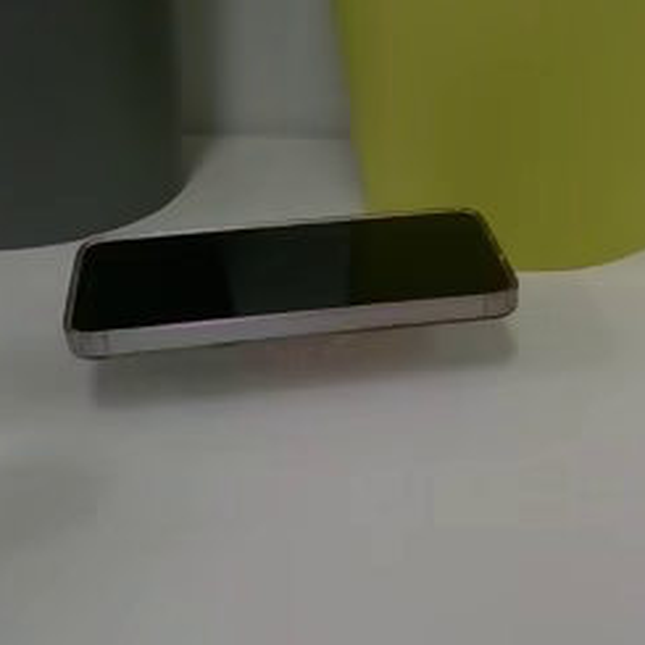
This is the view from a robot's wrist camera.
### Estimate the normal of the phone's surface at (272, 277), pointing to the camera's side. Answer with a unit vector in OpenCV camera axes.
x=-0.08, y=-0.87, z=-0.48

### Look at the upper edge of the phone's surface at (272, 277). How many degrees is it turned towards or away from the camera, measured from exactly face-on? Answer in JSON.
{"direction": "away", "degrees": 64}

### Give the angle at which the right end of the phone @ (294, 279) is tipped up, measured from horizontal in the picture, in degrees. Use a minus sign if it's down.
6

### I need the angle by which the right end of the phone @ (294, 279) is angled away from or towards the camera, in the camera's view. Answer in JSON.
{"direction": "away", "degrees": 2}

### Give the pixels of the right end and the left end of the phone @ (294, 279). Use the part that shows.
(514, 257) and (61, 304)

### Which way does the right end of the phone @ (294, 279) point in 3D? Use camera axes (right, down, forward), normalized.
x=0.99, y=-0.12, z=0.06

